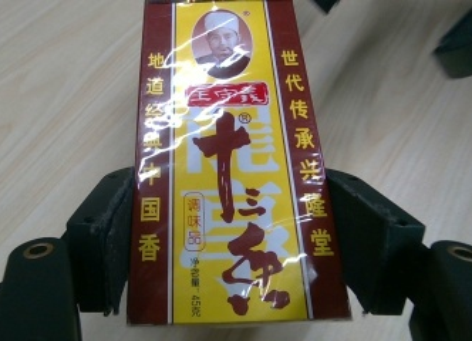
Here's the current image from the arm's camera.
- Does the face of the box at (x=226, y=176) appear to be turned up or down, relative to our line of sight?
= Up
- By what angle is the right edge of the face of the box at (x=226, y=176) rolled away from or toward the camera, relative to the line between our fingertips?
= 0 deg
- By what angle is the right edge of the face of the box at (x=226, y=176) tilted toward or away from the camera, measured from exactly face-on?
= 4 deg away
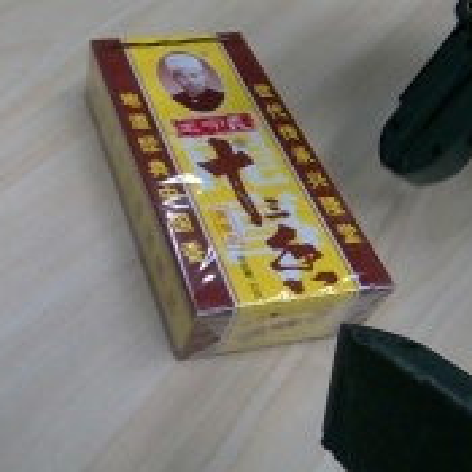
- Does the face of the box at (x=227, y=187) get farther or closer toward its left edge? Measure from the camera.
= Closer
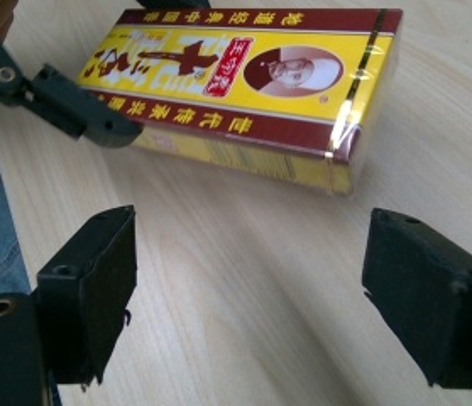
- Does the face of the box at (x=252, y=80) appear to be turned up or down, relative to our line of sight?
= Up
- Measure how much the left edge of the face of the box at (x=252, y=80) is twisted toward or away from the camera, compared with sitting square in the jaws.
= 20 deg away
